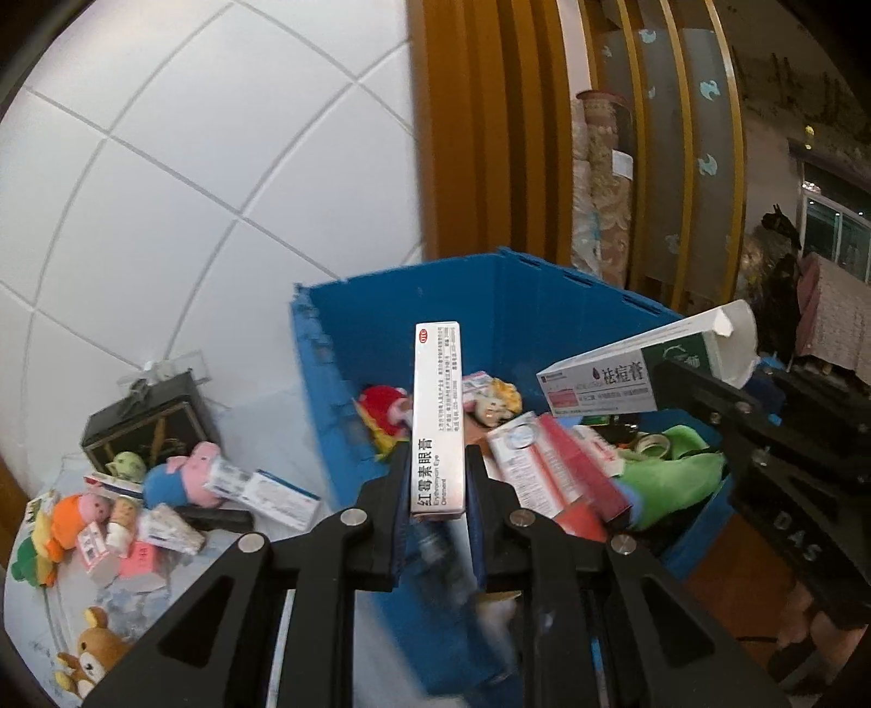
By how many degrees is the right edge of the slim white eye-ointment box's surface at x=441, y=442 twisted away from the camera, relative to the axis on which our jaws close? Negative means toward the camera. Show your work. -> Normal (right, down, forward): [0.07, -0.55, -0.83]
Line between the fingertips: [1.00, 0.01, 0.02]
Result: 3
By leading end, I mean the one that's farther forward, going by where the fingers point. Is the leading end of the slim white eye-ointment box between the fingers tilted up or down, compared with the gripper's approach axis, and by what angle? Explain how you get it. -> Ends: upper x=436, y=322; lower x=441, y=518
Axis, lower to upper (right, down, forward): [-0.02, -0.83, 0.56]
Fingers: [-0.02, -0.22, 0.97]
Result: Up by 43°
